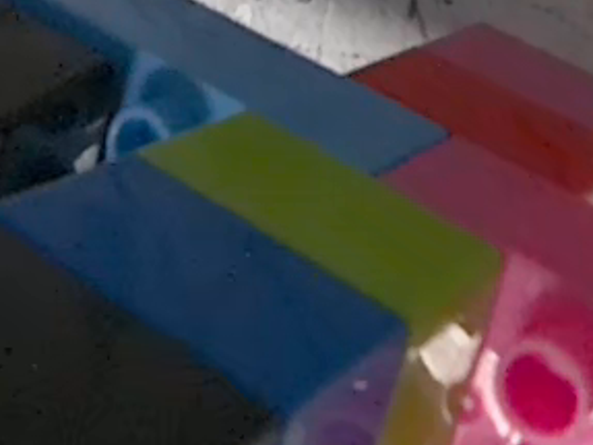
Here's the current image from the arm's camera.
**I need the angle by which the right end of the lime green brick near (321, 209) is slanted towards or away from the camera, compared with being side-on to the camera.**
8 degrees towards.

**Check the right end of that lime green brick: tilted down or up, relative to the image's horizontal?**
Down.

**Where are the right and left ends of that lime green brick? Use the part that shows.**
(490, 300) and (155, 120)

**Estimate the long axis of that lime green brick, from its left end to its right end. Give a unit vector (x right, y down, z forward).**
(0.88, 0.44, -0.16)

